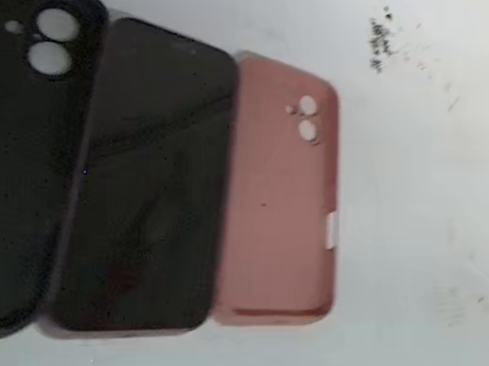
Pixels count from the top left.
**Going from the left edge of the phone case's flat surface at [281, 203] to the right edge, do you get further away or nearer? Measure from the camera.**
Further away.

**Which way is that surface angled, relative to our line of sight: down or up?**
Up.

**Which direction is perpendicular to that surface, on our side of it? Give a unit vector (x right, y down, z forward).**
[0.65, -0.28, -0.70]

